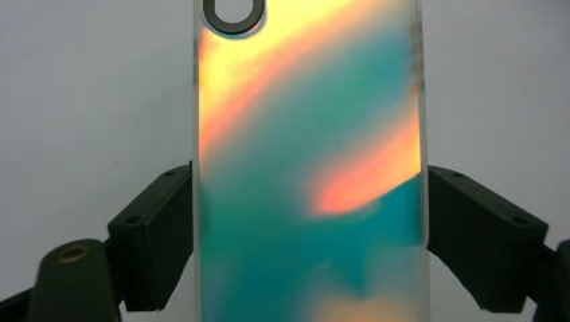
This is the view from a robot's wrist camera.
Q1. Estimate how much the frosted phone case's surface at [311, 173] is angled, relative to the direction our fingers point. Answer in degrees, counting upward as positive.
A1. 19

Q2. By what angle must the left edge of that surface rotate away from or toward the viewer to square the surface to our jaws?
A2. Turn it 3° away from the viewer

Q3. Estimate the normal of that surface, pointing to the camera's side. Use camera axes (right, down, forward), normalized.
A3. x=0.05, y=-0.03, z=-1.00

